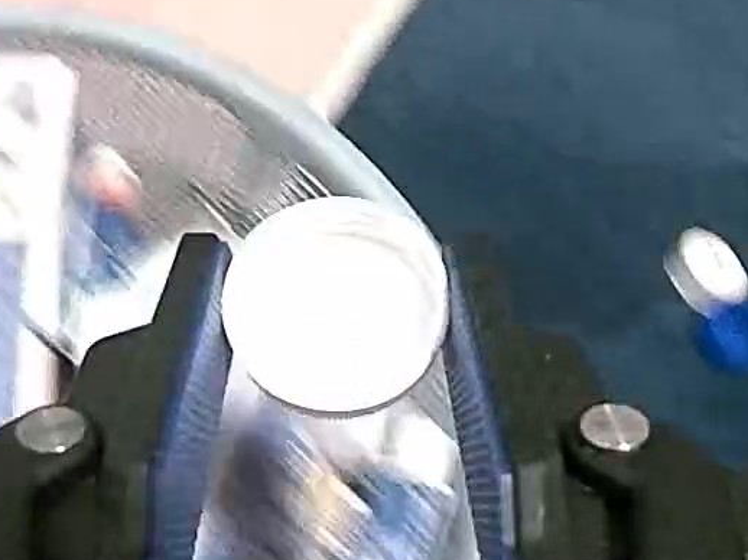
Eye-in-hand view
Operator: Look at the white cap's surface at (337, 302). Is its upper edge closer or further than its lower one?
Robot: further
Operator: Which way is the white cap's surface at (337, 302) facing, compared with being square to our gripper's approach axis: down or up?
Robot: up
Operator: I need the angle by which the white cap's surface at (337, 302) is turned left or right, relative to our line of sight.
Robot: 2° right
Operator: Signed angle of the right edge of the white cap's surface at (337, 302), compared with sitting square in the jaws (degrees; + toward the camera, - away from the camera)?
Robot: -2
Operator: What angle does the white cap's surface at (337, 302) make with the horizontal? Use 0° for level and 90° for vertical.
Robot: 24°
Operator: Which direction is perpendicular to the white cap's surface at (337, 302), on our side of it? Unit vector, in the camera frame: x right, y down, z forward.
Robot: [0.08, -0.19, -0.98]
